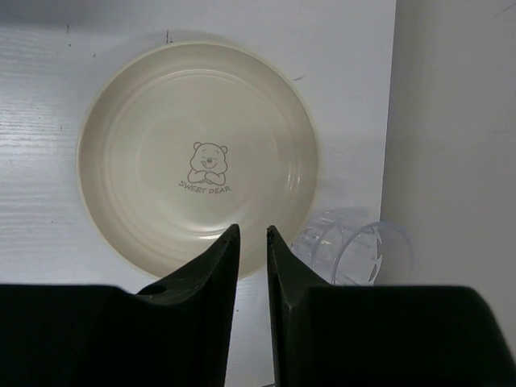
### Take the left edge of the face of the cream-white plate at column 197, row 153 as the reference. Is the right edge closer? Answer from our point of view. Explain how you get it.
Normal (right, down, forward): [0.35, 0.14, -0.92]
Result: Nope

